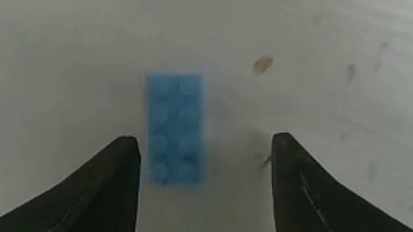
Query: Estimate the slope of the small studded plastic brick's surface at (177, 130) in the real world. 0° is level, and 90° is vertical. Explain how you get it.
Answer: Normal (right, down, forward): x=-0.14, y=0.08, z=-0.99
Up: x=-0.15, y=0.08, z=-0.99
Result: 1 degree
